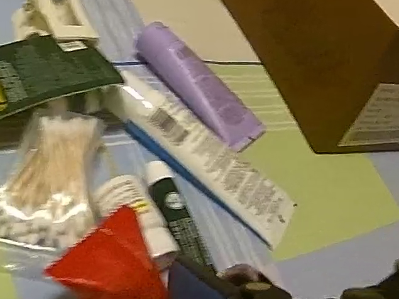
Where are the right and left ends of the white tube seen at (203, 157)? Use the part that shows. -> (287, 231) and (115, 85)
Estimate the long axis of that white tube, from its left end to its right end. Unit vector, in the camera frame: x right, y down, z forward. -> x=0.77, y=0.64, z=0.04
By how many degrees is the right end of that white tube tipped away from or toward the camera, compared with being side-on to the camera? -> away from the camera by 4°
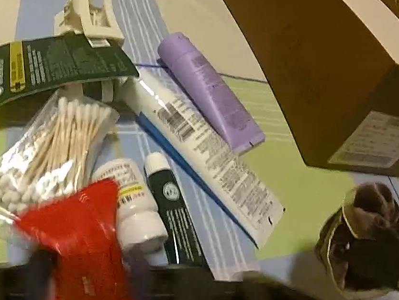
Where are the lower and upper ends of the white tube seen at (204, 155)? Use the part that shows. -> (275, 233) and (128, 80)
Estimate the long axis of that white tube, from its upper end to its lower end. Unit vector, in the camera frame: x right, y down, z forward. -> x=0.70, y=0.71, z=0.01
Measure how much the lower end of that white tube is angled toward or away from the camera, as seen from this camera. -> away from the camera by 2°
